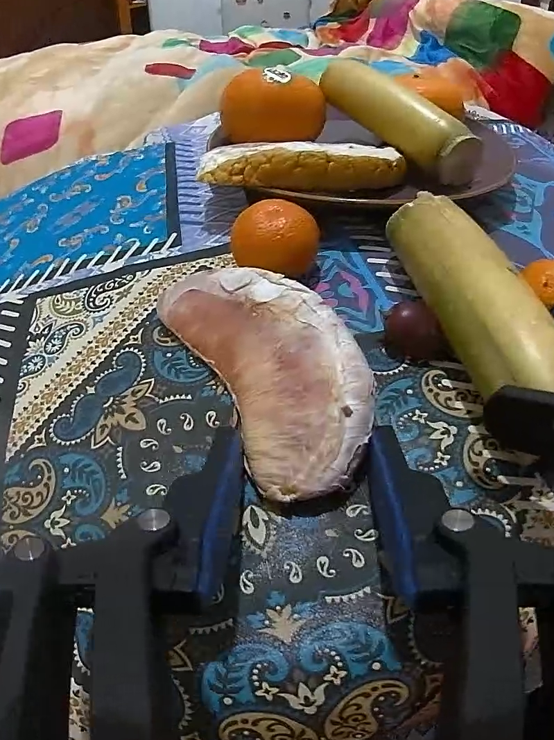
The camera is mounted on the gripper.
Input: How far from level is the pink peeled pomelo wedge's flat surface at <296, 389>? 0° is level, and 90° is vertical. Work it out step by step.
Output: Normal (right, down, forward): [-0.39, -0.37, -0.84]
Up: [-0.08, -0.62, -0.78]
Result: 23 deg
